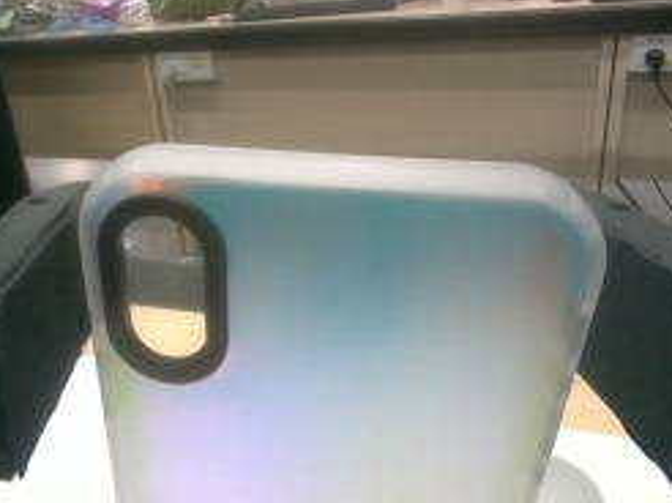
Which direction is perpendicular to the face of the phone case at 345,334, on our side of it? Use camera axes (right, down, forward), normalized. (0.05, 0.48, -0.87)
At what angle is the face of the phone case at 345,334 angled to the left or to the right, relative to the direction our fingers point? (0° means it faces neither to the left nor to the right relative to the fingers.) 4° to the left
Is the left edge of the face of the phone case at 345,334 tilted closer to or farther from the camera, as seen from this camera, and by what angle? 4° closer to the camera
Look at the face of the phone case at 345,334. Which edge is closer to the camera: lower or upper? the upper edge
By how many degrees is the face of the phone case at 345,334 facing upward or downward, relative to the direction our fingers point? 4° downward
